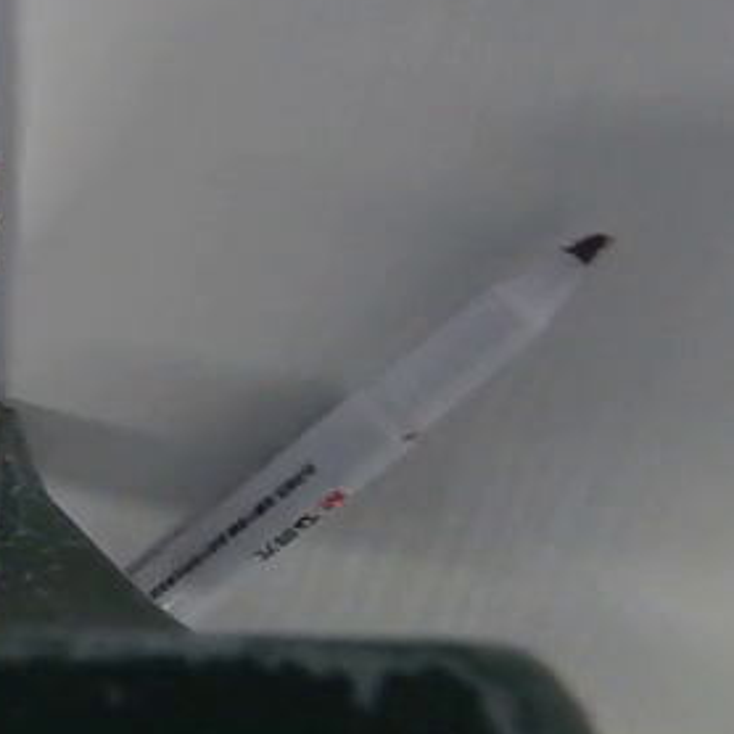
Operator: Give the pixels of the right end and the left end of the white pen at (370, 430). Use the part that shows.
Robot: (610, 241) and (150, 603)
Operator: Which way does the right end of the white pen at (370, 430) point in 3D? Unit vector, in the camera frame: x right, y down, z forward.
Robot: [0.75, -0.64, -0.17]
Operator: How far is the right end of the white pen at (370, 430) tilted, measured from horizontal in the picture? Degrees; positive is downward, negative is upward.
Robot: -38
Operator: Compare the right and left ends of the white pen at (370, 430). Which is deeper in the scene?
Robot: left
